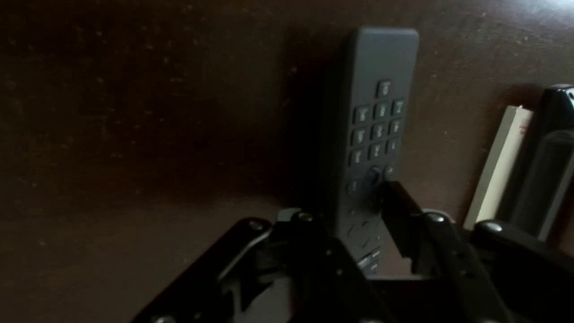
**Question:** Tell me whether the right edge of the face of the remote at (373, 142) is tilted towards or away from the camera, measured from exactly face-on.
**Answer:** away

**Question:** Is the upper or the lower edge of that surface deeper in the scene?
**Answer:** lower

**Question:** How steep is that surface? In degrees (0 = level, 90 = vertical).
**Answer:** 5 degrees

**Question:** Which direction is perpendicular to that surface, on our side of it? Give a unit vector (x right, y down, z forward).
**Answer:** [0.51, 0.31, -0.80]

